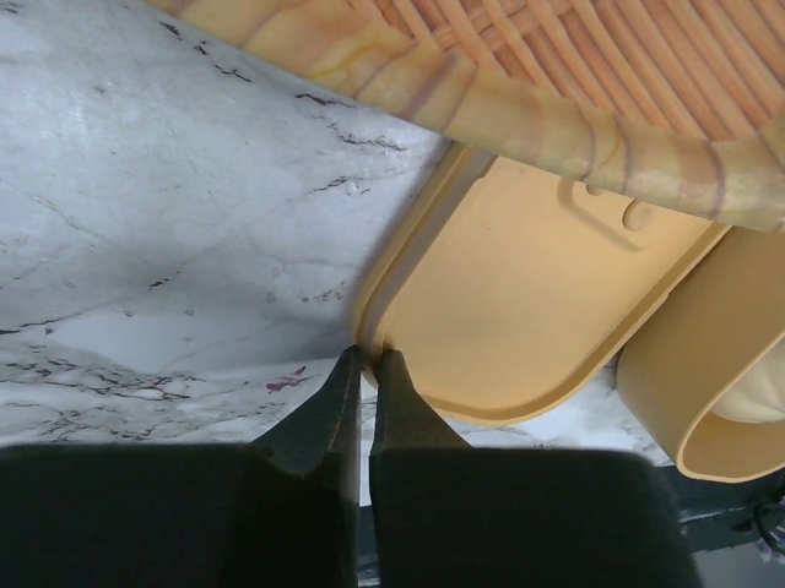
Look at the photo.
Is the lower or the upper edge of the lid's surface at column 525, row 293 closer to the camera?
Upper

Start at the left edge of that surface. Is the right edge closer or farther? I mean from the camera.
Farther

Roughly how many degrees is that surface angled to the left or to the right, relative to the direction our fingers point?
Right by 14°

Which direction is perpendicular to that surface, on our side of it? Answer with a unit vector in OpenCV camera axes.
x=0.23, y=0.59, z=-0.77

